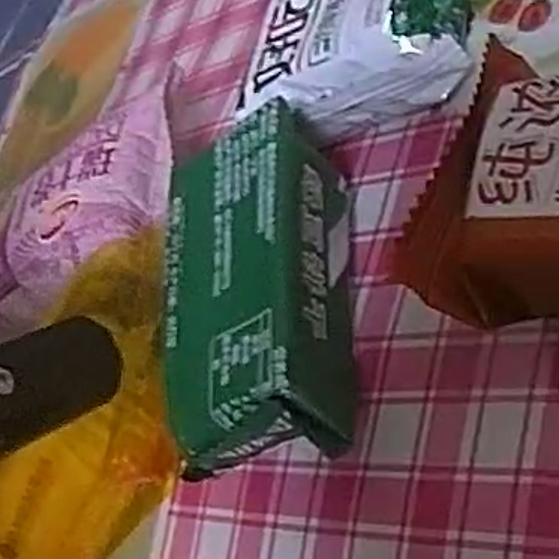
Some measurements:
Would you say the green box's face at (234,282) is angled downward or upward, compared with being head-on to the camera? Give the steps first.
Normal (right, down, forward): [-0.71, -0.30, -0.63]
Result: Upward

